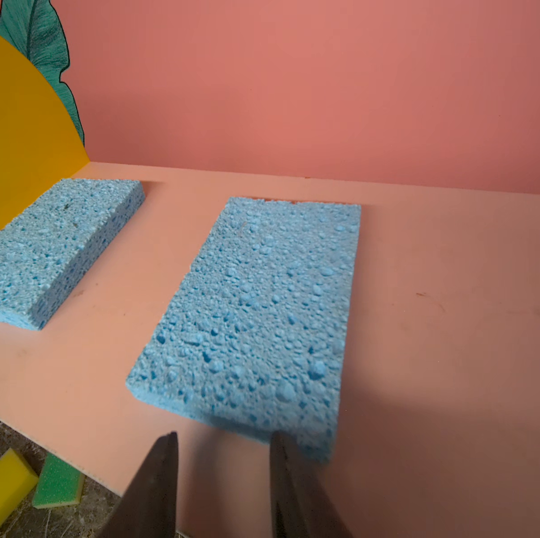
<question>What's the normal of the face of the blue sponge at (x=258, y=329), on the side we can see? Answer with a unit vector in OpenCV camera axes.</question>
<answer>(-0.05, -0.72, -0.69)</answer>
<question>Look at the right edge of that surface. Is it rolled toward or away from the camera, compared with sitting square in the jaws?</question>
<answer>Toward the camera</answer>
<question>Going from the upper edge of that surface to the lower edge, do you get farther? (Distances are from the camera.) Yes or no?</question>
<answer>No</answer>
